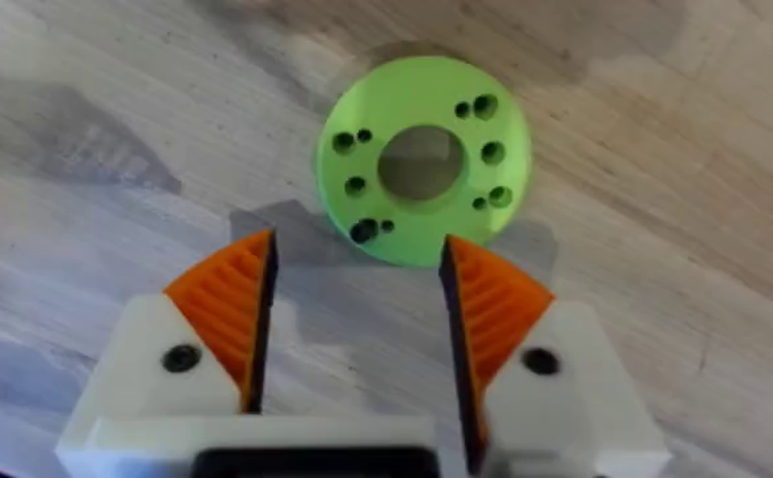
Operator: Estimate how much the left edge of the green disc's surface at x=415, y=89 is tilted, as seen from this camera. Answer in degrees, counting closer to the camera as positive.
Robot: 5
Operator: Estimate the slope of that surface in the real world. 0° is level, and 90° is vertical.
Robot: 1°
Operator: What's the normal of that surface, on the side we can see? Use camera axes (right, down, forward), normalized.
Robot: x=0.04, y=0.39, z=-0.92
